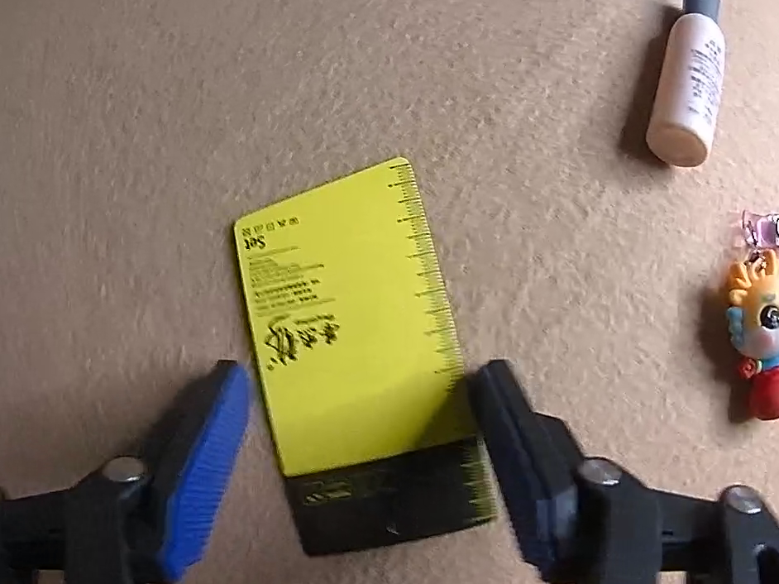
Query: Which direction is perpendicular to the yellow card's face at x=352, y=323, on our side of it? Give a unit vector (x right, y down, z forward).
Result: (0.00, -0.14, -0.99)
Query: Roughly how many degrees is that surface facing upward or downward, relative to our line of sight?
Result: 5° upward
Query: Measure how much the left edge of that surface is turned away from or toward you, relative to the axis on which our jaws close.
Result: 4° away from me
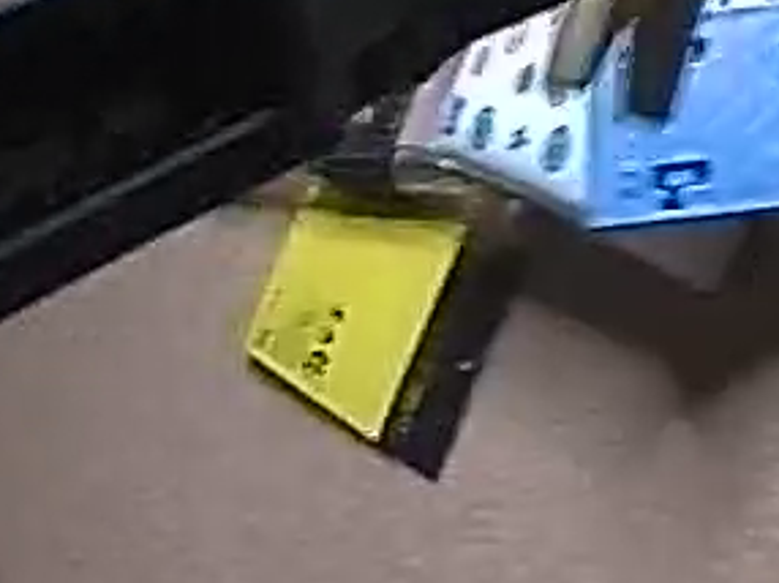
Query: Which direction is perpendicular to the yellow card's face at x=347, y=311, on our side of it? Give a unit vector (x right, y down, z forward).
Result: (-0.75, -0.39, -0.54)
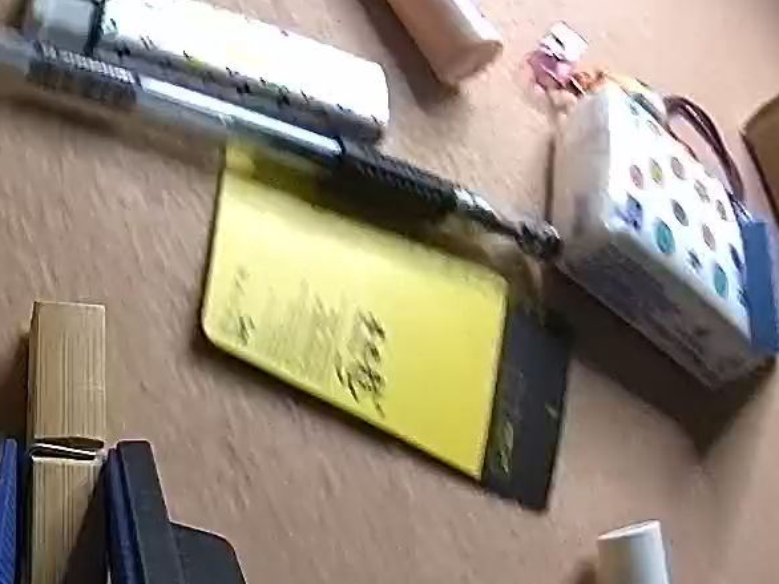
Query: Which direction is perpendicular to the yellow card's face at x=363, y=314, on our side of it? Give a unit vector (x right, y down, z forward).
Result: (0.57, -0.39, -0.73)
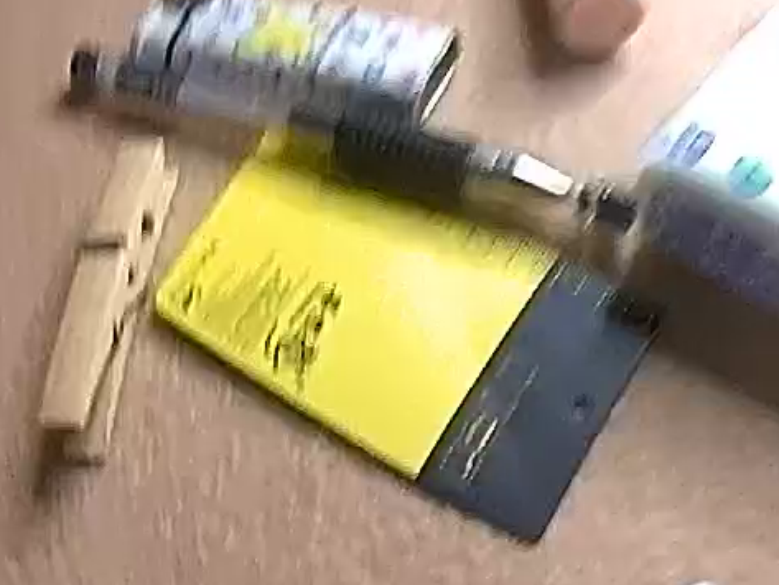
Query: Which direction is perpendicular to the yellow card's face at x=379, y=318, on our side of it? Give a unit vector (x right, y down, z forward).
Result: (-0.15, -0.57, -0.81)
